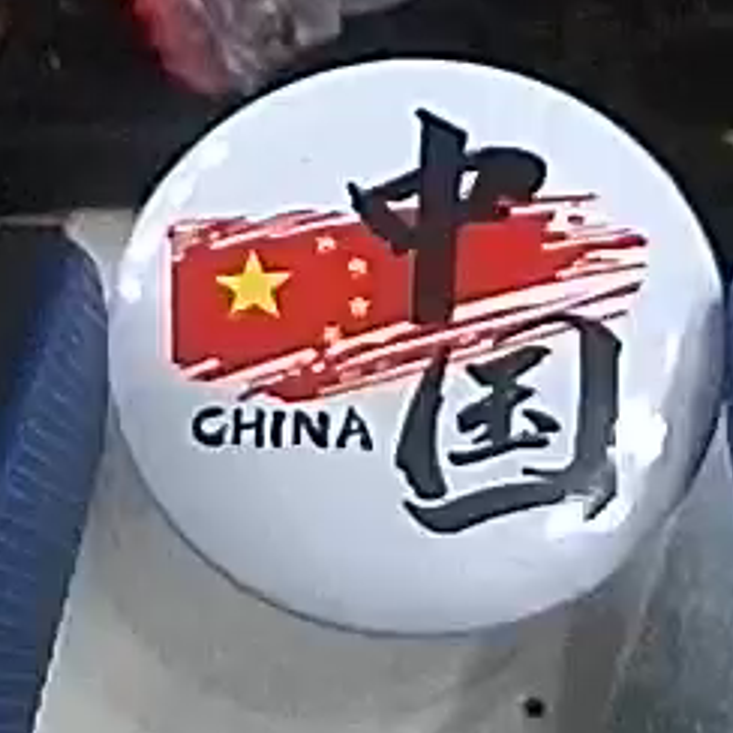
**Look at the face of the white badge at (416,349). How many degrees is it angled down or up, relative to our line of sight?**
up by 20°

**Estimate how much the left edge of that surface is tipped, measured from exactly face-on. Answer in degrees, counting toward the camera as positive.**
0

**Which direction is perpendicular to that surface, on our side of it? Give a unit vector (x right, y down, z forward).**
[-0.03, -0.33, -0.94]

